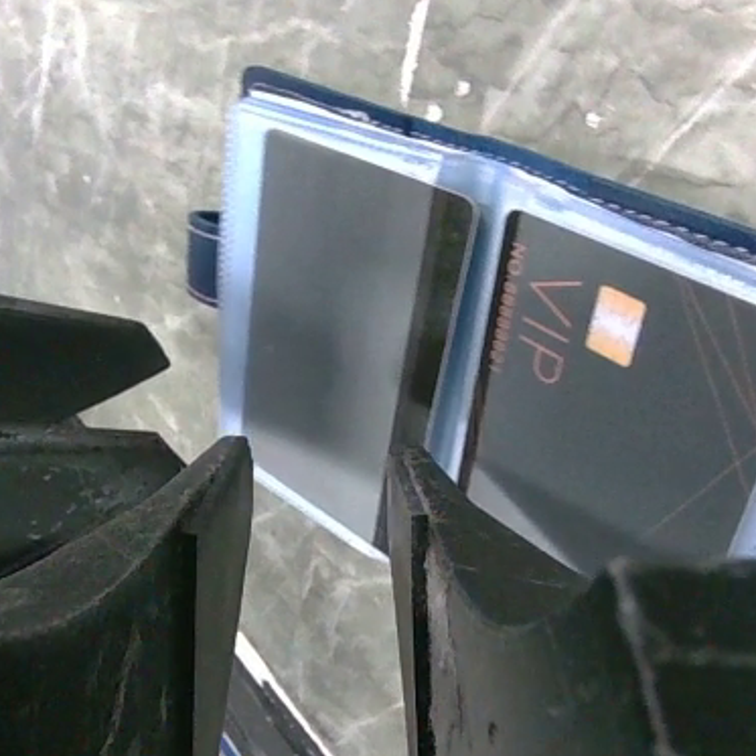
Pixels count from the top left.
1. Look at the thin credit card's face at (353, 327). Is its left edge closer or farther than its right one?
farther
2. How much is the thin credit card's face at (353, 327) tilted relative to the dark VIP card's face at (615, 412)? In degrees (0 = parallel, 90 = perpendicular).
7°
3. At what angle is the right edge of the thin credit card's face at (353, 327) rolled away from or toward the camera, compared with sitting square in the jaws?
toward by 43°
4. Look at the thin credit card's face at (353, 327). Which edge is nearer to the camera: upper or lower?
upper
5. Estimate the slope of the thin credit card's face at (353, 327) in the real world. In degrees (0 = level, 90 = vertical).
6°
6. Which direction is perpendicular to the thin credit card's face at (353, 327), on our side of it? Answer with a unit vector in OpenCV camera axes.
[-0.66, 0.30, -0.69]
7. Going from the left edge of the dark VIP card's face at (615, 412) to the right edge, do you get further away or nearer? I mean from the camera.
nearer
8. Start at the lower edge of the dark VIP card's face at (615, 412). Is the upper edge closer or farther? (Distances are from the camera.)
closer
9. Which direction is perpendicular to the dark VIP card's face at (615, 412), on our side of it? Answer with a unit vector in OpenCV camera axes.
[-0.75, 0.25, -0.62]
